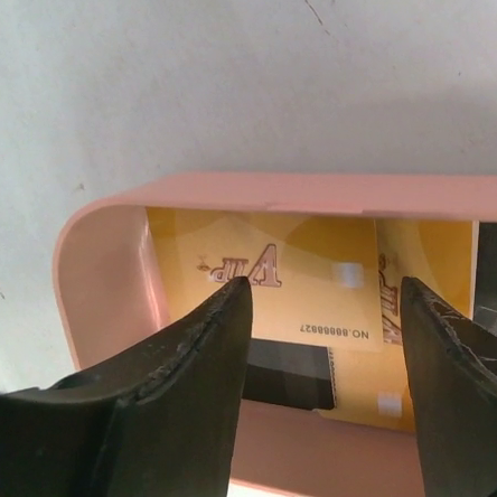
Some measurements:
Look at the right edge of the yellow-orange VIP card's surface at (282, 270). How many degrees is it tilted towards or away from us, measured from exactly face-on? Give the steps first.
Normal (right, down, forward): (-0.44, 0.38, -0.81)
Result: towards by 25 degrees

